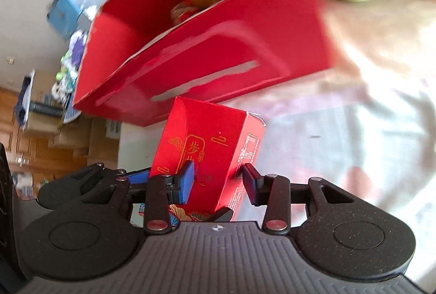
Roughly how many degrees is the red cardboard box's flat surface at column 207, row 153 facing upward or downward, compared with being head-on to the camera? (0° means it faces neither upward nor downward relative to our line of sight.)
Up by 7°.
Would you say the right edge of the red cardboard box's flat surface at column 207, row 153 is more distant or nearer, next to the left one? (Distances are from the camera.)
Nearer.
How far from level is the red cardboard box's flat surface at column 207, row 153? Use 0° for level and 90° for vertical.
9°.
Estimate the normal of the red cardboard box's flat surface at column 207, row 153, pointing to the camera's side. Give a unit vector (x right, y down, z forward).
x=-0.43, y=-0.13, z=-0.89
